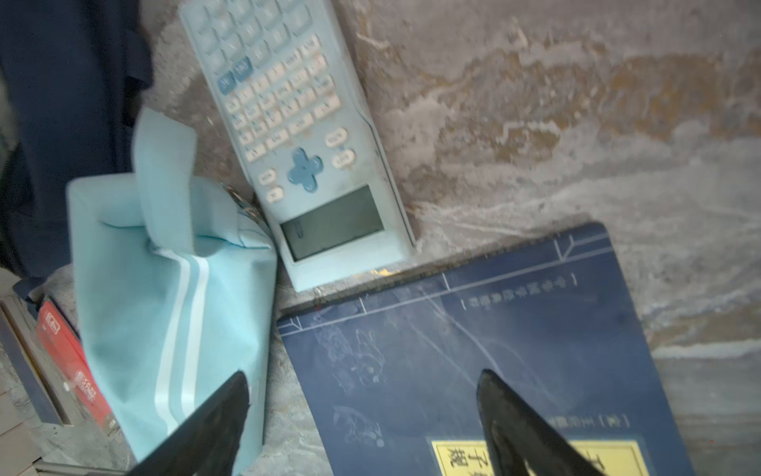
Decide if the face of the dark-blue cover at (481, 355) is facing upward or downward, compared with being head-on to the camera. downward
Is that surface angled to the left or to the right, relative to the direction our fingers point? to the left
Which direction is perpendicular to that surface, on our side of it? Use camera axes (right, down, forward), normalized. (-0.31, 0.21, -0.93)
